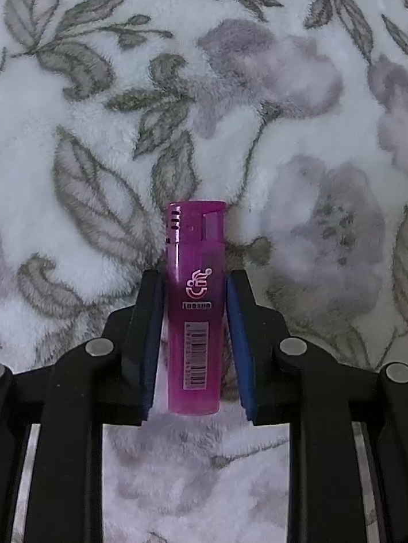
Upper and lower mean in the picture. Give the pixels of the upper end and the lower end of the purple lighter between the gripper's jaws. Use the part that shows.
(x=193, y=200) and (x=196, y=414)
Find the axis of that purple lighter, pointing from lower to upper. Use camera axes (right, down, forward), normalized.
x=-0.01, y=-0.99, z=-0.13
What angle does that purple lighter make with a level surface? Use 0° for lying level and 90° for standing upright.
2 degrees.
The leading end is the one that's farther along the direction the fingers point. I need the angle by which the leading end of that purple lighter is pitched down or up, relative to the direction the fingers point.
69 degrees up.
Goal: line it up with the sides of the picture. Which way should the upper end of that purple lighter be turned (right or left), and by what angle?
Turn it 1 degree right.
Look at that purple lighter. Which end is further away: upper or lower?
Lower.
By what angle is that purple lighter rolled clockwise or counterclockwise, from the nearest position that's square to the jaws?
1 degree counterclockwise.
